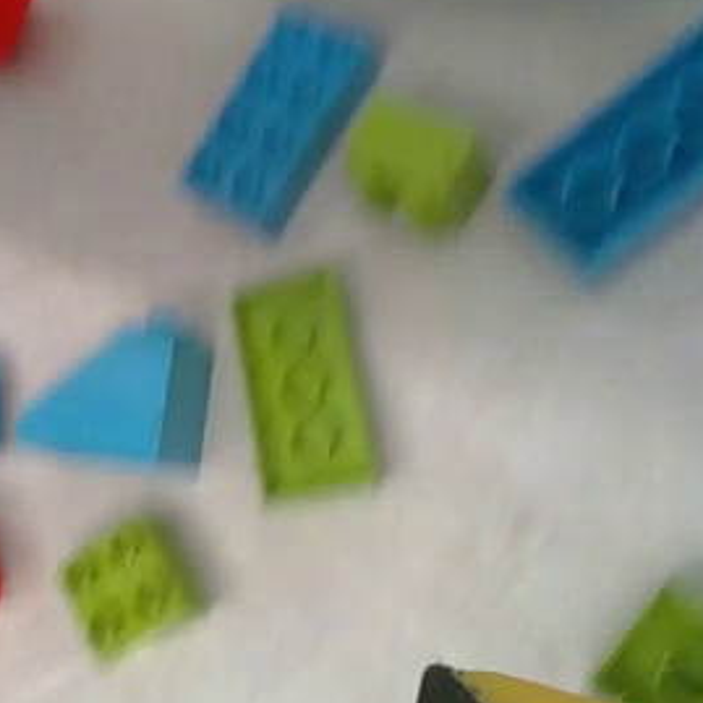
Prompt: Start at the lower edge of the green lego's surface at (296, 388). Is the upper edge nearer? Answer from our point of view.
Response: No

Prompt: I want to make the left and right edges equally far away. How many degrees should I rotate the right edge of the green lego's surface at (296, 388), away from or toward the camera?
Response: Turn it away from the camera by 16 deg

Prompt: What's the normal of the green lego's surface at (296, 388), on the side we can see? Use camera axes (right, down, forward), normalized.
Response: (-0.23, -0.22, -0.95)

